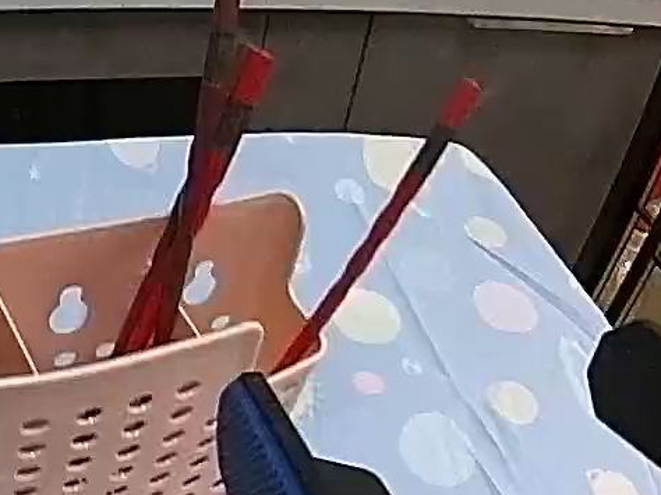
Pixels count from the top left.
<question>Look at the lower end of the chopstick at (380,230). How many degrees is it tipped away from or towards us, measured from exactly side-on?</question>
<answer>away by 7°</answer>
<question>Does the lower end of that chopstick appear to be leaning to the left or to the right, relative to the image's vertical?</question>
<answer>left</answer>
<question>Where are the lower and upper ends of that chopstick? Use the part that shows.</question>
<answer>(277,375) and (473,79)</answer>
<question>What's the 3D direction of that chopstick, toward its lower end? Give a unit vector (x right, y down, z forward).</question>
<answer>[-0.56, 0.81, 0.17]</answer>
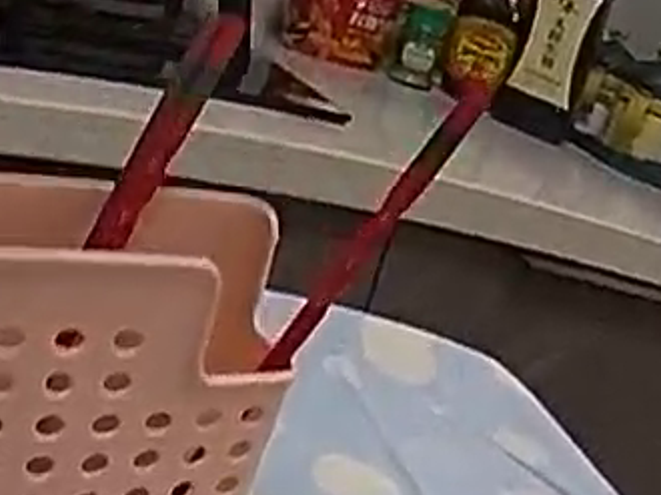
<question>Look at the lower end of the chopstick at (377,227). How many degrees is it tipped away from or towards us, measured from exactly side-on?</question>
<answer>towards by 8°</answer>
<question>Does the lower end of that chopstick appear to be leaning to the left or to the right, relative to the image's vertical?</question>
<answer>left</answer>
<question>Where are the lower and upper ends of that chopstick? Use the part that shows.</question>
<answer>(263,374) and (490,82)</answer>
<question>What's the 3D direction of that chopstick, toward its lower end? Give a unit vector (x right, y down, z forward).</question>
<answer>[-0.61, 0.79, -0.11]</answer>
